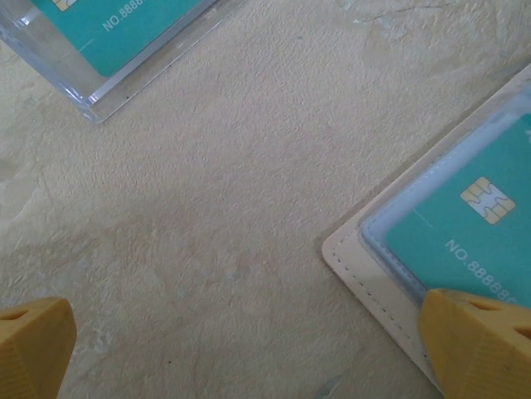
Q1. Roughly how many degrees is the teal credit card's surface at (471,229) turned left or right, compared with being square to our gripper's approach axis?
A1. left by 15 degrees

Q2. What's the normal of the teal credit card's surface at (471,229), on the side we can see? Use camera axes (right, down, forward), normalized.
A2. [-0.13, -0.18, -0.97]

